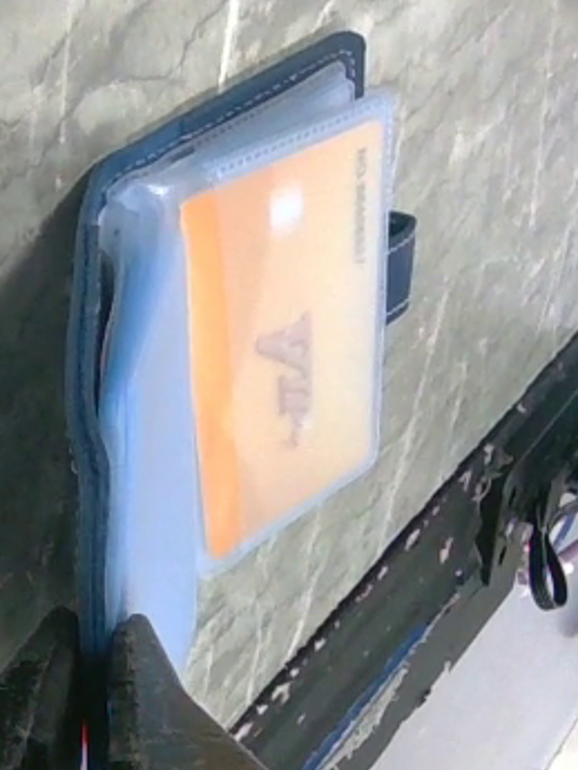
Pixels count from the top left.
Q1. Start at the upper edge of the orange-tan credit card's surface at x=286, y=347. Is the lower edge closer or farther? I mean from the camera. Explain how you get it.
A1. Normal (right, down, forward): (0.77, 0.32, -0.56)
Result: farther

